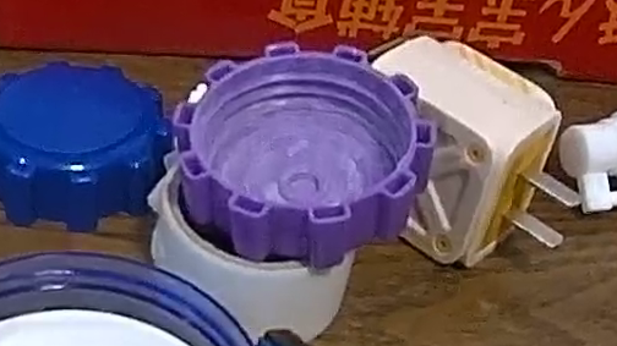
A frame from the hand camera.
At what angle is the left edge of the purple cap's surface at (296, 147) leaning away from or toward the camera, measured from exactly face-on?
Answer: 2 deg toward
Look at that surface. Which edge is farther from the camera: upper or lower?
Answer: upper
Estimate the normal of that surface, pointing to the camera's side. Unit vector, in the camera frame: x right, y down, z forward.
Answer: (0.04, -0.65, -0.76)
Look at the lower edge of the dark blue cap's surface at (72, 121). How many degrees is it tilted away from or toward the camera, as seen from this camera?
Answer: 54 deg toward
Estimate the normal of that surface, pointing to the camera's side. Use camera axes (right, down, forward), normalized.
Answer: (0.15, -0.78, -0.61)
